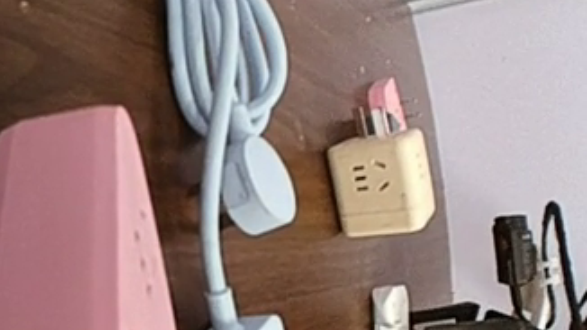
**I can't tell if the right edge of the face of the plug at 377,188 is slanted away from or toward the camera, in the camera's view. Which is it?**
Toward the camera.

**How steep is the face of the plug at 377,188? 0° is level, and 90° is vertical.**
90 degrees.

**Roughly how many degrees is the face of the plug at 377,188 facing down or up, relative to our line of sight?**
Down by 12 degrees.

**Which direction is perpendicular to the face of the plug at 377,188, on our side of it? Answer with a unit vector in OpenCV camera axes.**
x=-0.36, y=0.17, z=-0.92

